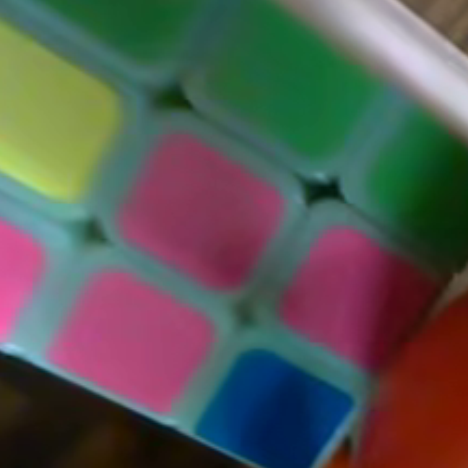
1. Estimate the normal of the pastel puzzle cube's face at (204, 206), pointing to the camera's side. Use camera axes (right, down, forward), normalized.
(-0.31, 0.26, -0.92)
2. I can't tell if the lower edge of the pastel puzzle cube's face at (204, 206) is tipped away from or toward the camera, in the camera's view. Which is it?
away from the camera
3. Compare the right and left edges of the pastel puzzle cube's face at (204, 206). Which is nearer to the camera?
the right edge
